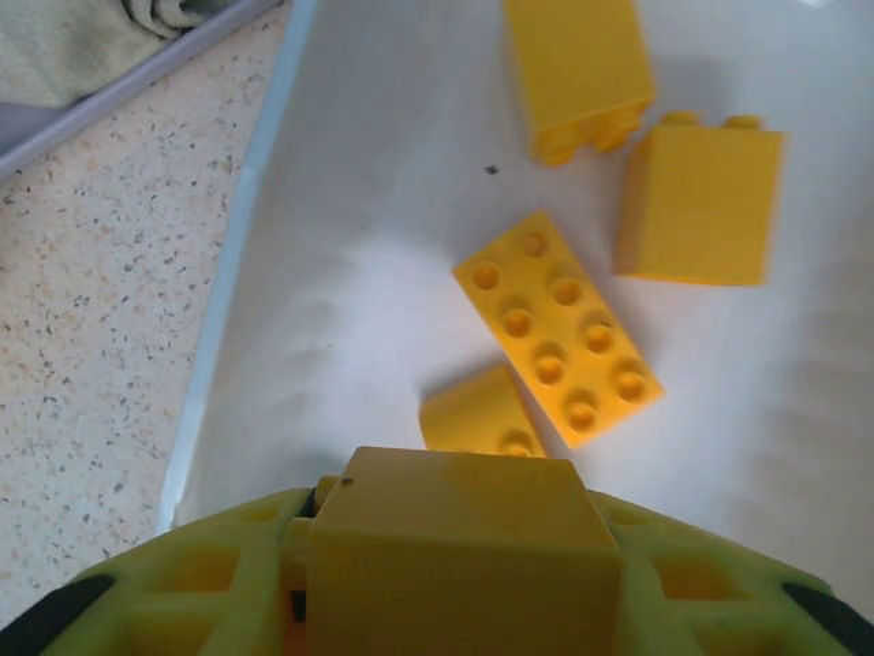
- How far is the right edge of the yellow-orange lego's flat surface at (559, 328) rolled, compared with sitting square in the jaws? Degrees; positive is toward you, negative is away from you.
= 7
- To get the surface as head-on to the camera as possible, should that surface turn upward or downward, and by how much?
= Turn it 4° upward.
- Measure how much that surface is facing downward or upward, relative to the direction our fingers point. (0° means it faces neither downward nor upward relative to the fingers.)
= 23° upward.
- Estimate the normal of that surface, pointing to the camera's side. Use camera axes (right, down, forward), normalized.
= x=-0.15, y=0.06, z=-0.99
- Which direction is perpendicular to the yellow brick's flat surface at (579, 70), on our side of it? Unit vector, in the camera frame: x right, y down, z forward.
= x=-0.17, y=0.07, z=-0.98
